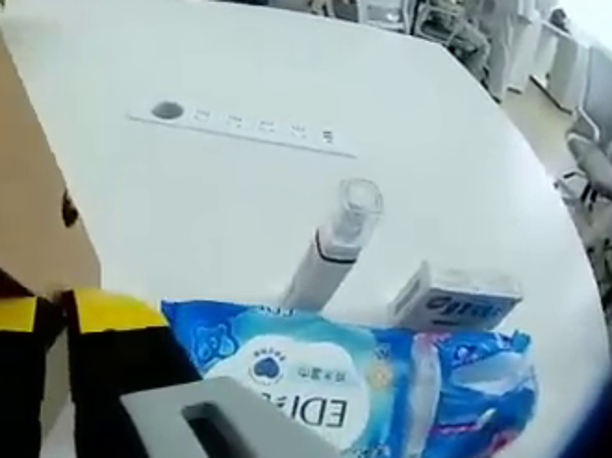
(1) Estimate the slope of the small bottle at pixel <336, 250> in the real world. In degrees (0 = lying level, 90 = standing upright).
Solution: 82 degrees
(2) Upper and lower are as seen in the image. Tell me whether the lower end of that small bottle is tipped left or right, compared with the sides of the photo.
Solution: left
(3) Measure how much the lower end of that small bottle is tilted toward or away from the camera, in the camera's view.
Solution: away by 36 degrees
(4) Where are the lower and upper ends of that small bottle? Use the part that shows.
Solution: <295, 314> and <371, 182>
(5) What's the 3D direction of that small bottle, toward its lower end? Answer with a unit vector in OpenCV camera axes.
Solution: (-0.36, 0.74, 0.57)
